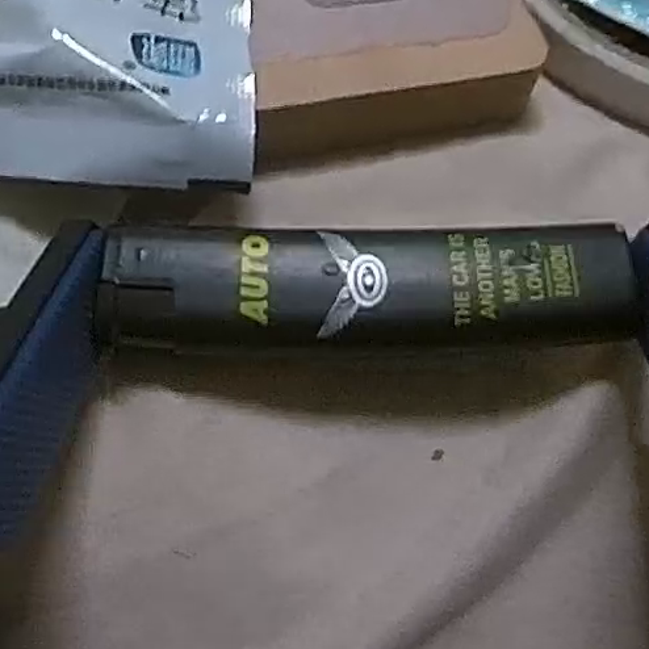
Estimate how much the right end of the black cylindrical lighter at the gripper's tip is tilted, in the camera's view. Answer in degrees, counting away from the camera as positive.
5
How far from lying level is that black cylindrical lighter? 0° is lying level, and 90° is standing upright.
4 degrees
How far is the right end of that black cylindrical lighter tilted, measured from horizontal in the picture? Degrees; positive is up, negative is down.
0
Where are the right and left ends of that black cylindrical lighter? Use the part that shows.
column 635, row 280 and column 97, row 284
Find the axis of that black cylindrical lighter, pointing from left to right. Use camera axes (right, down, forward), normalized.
[1.00, 0.00, 0.03]
